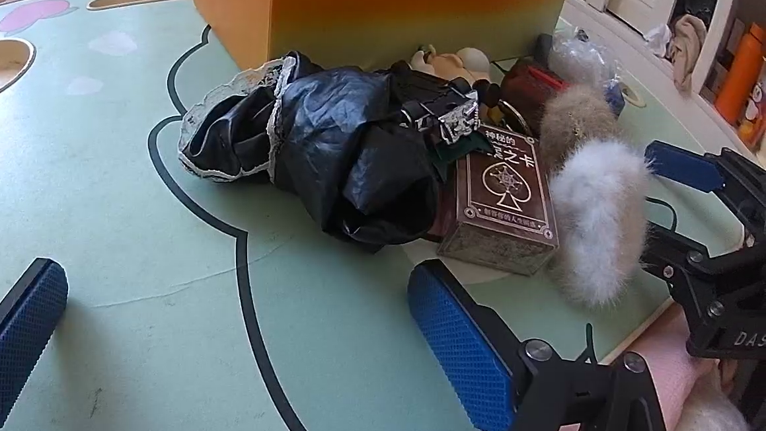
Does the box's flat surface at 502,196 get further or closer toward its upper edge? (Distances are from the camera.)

Further.

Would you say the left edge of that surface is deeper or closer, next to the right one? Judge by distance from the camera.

Closer.

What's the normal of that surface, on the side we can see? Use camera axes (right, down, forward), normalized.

x=0.25, y=-0.59, z=-0.77

